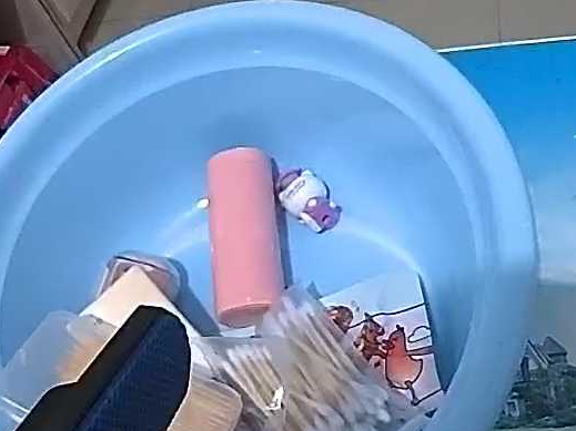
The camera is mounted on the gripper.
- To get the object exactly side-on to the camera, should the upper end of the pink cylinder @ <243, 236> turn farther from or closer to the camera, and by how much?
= Turn it closer to the camera by 27 deg.
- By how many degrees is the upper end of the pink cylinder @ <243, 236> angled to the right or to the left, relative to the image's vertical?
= To the left by 5 deg.
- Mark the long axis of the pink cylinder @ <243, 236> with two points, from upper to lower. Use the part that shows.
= <236, 147> and <251, 325>
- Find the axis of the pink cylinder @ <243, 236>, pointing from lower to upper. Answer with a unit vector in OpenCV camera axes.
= [-0.10, -0.87, 0.48]
